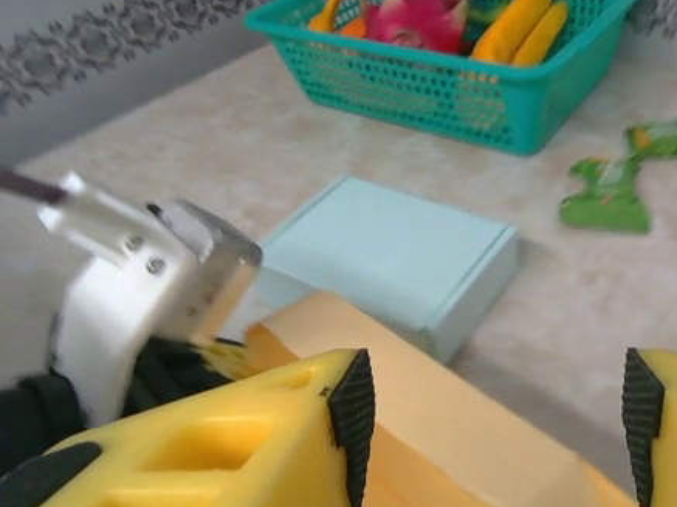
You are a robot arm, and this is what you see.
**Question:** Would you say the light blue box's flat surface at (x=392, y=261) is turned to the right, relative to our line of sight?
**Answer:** no

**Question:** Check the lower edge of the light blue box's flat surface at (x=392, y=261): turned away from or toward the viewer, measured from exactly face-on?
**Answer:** toward

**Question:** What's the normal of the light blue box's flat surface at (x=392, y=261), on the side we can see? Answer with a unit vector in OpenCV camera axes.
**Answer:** [-0.23, -0.73, -0.64]

